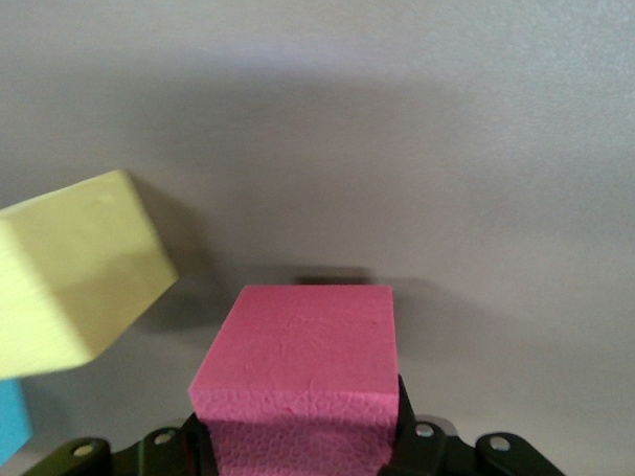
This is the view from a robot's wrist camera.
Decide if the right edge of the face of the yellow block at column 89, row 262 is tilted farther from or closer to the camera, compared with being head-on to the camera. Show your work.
Normal (right, down, forward): x=0.91, y=-0.23, z=-0.34
Result: Farther from the camera

